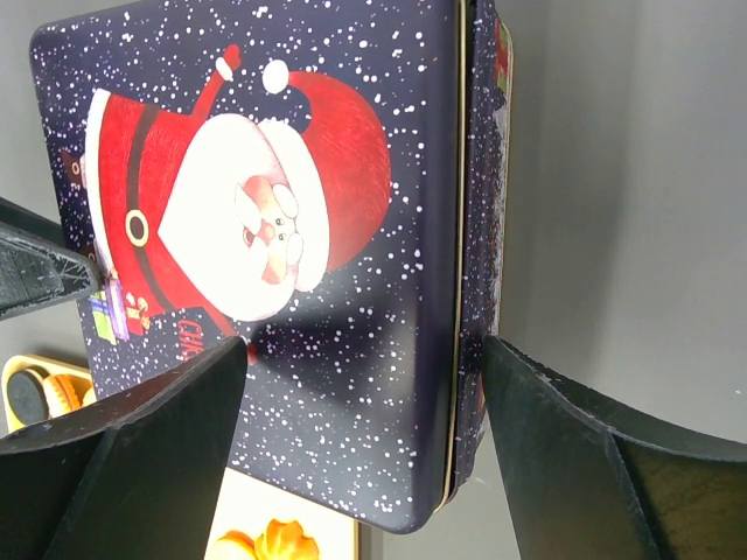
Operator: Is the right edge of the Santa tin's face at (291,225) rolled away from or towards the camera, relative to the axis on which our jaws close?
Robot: Towards the camera.
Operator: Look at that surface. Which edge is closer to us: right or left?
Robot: The right edge.
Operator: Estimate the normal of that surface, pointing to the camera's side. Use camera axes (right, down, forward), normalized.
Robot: [-0.44, 0.17, -0.88]
